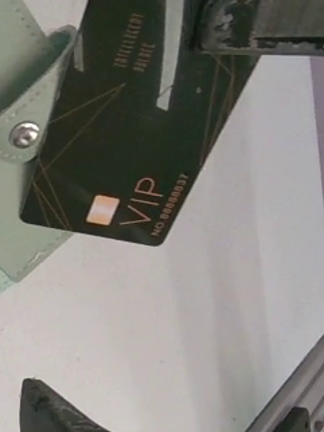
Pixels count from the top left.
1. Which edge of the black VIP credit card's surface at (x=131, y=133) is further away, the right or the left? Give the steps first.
Normal (right, down, forward): [0.24, 0.51, -0.83]
Result: The right edge.
